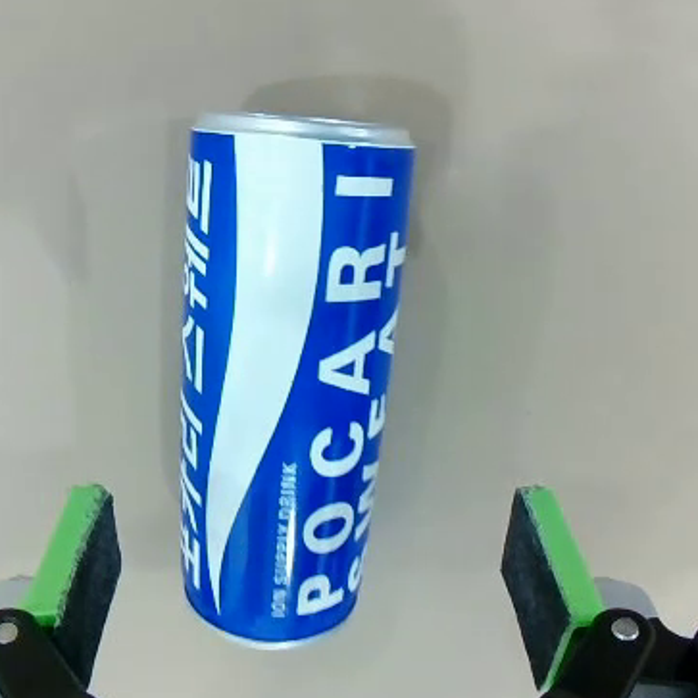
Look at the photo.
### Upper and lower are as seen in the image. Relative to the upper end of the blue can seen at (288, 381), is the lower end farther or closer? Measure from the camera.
farther

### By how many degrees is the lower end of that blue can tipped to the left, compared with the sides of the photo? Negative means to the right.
3

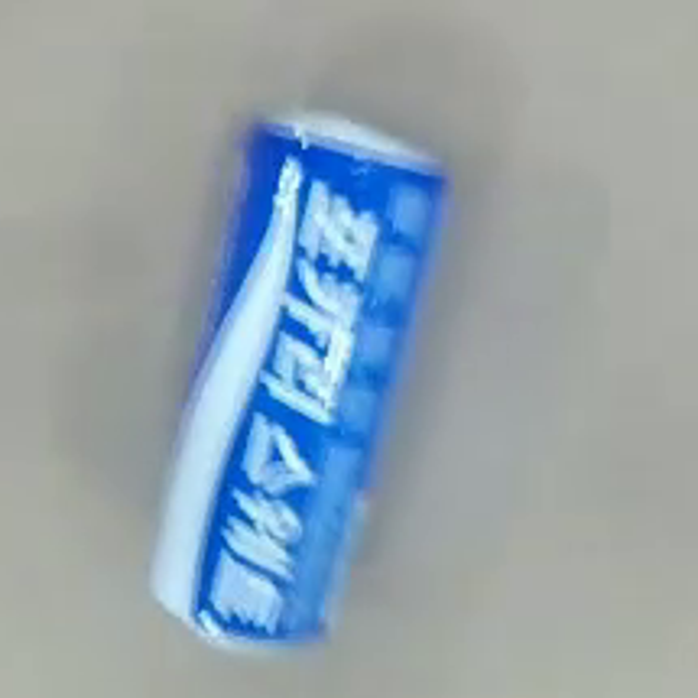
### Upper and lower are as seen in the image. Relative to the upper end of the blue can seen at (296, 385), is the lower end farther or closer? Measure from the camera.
farther

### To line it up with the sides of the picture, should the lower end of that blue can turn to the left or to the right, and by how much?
turn it 13 deg right

